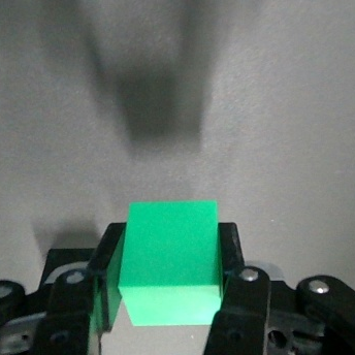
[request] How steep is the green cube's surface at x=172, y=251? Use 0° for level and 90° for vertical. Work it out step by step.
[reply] Normal (right, down, forward): (-0.05, -0.66, -0.75)
Up: (0.01, 0.72, -0.70)
Result: 87 deg
